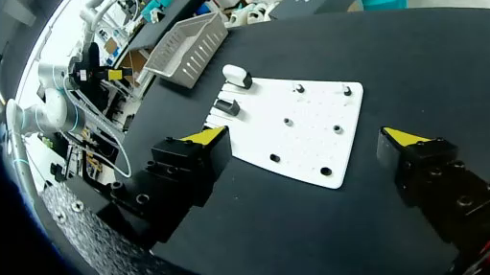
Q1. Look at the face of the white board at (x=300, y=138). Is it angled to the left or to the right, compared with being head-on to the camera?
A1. Left.

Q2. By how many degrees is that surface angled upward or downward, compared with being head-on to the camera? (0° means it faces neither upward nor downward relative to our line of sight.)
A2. Up by 20 deg.

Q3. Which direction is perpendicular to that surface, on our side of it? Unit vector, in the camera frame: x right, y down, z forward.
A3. x=-0.60, y=-0.34, z=-0.72

